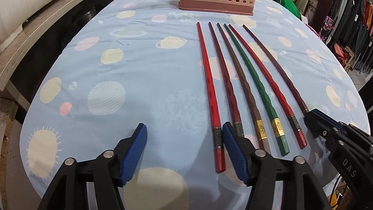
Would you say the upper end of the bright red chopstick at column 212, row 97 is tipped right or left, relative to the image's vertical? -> left
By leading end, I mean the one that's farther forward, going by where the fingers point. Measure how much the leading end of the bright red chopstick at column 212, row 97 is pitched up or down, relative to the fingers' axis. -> 35° up
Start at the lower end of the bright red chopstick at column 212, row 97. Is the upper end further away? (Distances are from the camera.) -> yep
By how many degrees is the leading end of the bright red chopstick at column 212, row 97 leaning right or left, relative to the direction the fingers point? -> 1° left
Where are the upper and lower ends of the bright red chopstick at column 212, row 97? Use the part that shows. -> column 197, row 22 and column 221, row 172
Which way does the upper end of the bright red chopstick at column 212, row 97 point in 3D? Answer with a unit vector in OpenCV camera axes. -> (-0.03, -0.85, 0.53)
